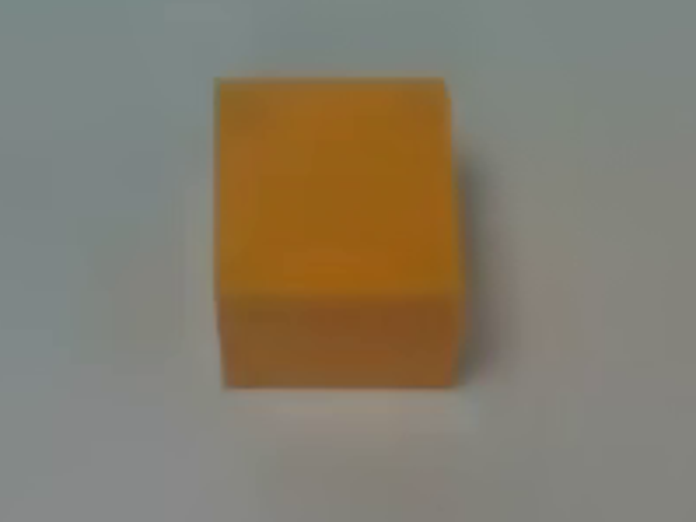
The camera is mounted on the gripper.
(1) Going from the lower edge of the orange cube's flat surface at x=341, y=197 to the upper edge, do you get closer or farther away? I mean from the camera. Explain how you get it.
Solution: Normal (right, down, forward): x=0.02, y=-0.42, z=-0.91
Result: farther away
